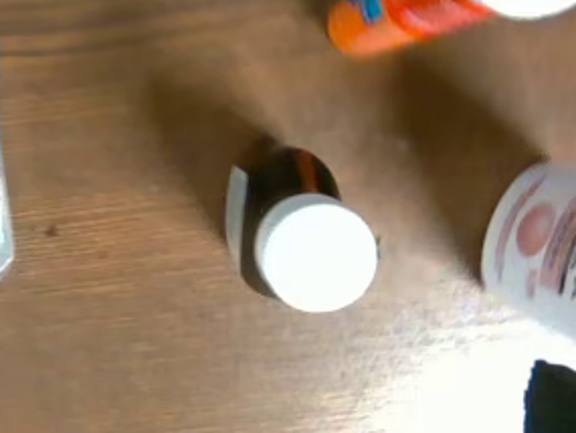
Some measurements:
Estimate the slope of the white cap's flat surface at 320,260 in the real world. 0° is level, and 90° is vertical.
1°.

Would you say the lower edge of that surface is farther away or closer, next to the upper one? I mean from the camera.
Farther away.

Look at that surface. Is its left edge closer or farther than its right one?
Closer.

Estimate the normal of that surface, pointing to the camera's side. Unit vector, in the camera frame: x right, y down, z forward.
x=0.16, y=0.16, z=-0.97

